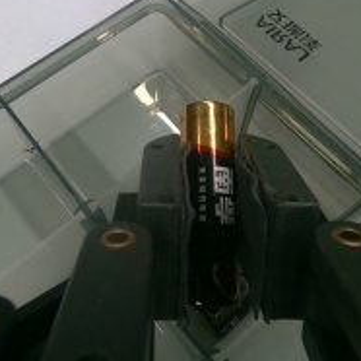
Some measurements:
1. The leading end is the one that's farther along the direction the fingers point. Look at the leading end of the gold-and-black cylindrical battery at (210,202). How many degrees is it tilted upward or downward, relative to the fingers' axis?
up by 53°
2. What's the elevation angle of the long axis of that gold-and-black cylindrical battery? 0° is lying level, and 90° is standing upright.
7°
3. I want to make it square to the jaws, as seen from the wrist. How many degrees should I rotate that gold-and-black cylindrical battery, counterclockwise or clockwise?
turn it CW by 3°
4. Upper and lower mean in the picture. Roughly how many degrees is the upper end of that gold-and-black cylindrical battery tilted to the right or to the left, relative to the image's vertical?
left by 4°
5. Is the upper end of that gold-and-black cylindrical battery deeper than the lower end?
yes
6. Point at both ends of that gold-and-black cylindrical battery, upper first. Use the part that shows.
(203,101) and (217,309)
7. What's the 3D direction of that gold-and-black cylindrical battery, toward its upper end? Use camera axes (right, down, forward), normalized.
(-0.05, -0.97, 0.24)
